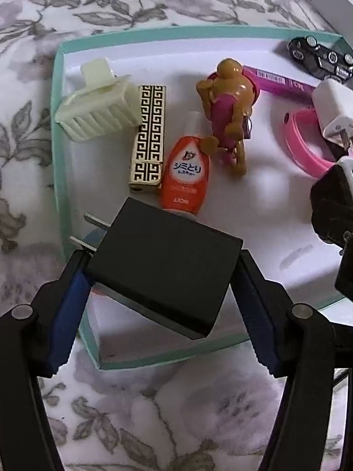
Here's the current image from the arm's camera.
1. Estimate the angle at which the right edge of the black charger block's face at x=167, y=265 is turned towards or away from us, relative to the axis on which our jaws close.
0 degrees
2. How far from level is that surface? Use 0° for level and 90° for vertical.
11 degrees
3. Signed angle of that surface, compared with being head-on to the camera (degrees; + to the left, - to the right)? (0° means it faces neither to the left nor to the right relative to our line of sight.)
-3
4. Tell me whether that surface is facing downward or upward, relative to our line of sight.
up
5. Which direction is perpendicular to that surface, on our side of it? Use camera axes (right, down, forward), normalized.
[0.08, -0.38, -0.92]
